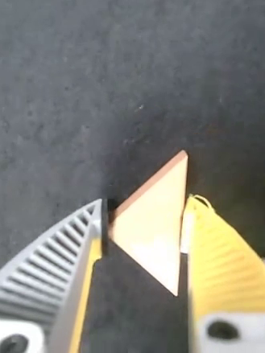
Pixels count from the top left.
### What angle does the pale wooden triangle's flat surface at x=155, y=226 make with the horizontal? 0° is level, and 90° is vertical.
3°

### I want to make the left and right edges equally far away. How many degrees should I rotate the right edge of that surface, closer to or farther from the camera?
turn it closer to the camera by 3°

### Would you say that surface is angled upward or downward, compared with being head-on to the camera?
downward

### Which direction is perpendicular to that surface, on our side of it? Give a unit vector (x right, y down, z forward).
x=0.00, y=0.41, z=-0.91

